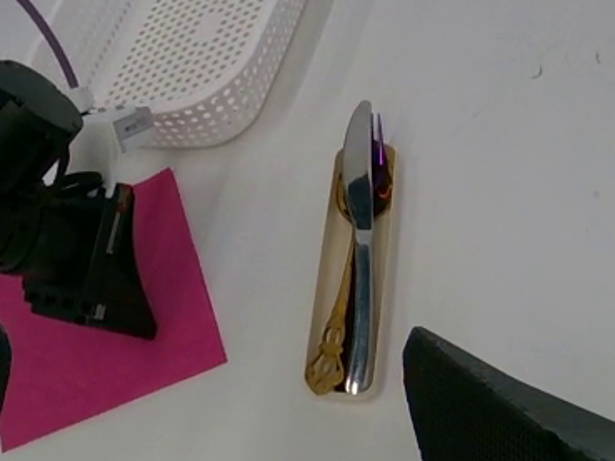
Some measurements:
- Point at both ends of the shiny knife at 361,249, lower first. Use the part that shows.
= 366,395 and 355,102
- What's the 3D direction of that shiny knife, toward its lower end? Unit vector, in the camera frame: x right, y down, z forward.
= [0.01, 0.92, -0.39]
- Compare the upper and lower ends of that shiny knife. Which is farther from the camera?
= The upper end.
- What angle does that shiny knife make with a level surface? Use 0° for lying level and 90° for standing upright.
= 8 degrees.
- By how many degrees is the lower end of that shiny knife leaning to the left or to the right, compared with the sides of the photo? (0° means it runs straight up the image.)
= To the right by 2 degrees.
